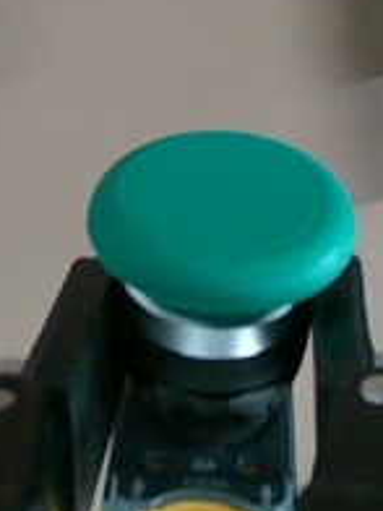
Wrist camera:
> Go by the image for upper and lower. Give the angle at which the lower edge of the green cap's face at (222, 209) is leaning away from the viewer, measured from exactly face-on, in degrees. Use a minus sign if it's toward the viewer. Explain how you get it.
Normal (right, down, forward): (-0.05, -0.71, -0.70)
Result: -48
